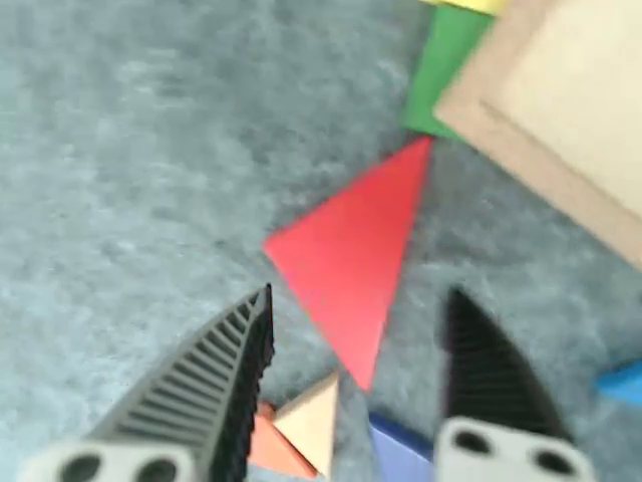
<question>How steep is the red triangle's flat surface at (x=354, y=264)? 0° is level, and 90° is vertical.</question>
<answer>0 degrees.</answer>
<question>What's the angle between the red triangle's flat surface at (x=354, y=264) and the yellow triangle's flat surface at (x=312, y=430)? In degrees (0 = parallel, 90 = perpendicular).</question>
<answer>7 degrees.</answer>
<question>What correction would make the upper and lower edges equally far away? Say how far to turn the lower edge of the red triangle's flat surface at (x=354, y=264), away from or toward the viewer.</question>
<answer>Turn it toward the viewer by 17 degrees.</answer>
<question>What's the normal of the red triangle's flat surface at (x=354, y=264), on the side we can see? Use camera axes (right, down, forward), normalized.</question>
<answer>x=-0.16, y=0.24, z=-0.96</answer>
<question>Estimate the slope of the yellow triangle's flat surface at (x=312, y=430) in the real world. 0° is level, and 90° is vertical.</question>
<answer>7 degrees.</answer>
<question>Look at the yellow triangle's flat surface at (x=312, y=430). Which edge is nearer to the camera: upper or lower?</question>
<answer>The upper edge.</answer>
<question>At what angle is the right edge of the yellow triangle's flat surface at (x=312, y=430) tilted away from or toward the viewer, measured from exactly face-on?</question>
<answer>Toward the viewer by 5 degrees.</answer>
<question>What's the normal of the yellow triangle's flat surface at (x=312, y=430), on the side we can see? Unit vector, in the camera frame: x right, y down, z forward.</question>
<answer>x=-0.05, y=0.25, z=-0.97</answer>
